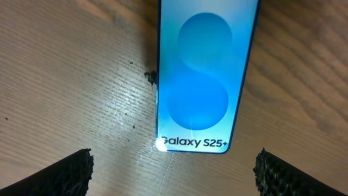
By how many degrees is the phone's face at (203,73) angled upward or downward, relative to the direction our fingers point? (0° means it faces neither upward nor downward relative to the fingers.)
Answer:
4 degrees up
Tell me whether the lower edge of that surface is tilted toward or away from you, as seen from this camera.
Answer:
Away
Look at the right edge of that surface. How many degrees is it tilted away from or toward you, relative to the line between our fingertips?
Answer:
0 degrees
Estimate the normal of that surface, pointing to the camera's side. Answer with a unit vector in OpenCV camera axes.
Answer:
(-0.01, 0.38, -0.92)
